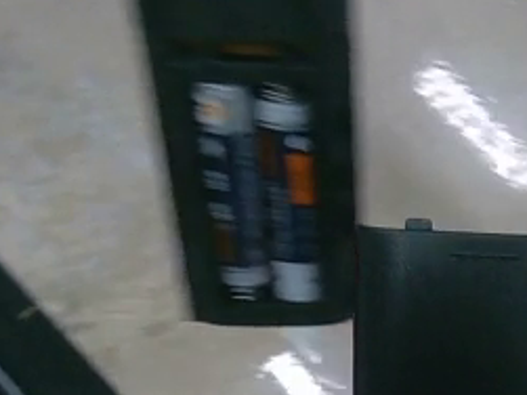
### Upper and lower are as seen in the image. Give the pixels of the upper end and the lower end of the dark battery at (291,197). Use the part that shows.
(281,84) and (301,302)

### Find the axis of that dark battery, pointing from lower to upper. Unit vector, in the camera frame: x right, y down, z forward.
(-0.08, -0.93, -0.35)

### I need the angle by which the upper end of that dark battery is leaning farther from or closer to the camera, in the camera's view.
21° closer

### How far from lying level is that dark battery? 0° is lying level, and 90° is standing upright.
36°

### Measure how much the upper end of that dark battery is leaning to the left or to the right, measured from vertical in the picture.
5° left

